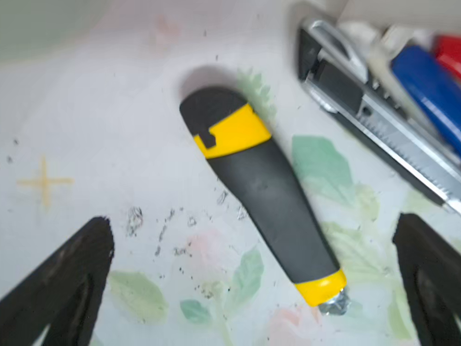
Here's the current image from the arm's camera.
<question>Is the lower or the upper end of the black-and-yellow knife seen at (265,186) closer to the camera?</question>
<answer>upper</answer>
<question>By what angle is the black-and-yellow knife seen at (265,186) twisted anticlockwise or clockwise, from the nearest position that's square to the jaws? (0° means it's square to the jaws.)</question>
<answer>anticlockwise by 34 degrees</answer>
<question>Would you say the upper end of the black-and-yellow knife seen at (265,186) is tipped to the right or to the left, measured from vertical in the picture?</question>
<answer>left</answer>
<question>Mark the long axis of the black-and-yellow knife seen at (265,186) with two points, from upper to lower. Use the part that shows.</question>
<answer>(202,86) and (343,313)</answer>
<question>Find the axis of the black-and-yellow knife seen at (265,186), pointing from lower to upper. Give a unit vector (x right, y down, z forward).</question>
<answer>x=-0.55, y=-0.77, z=-0.32</answer>
